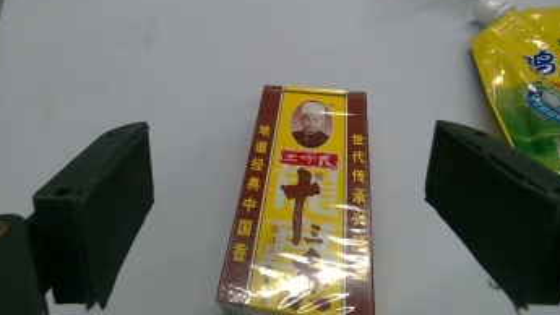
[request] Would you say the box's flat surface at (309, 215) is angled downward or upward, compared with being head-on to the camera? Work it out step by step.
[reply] Normal (right, down, forward): (0.01, -0.58, -0.82)
Result: Up
